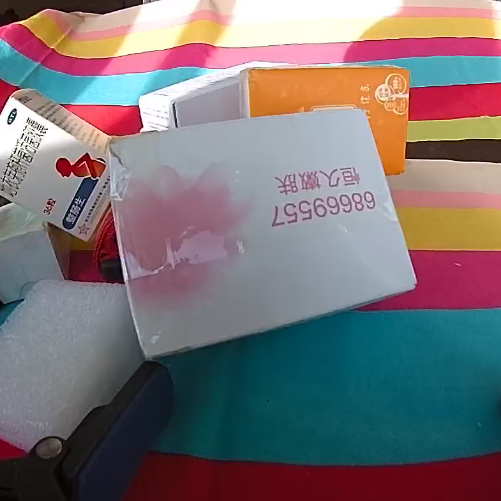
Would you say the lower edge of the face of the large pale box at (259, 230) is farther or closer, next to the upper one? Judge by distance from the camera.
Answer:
Closer.
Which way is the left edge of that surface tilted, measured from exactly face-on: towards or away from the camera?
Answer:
Towards.
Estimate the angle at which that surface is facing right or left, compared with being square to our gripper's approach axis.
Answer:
Right by 22°.
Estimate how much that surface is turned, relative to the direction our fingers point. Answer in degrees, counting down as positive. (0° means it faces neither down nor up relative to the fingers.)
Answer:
-26
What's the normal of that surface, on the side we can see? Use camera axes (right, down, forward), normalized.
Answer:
[0.13, -0.18, -0.98]
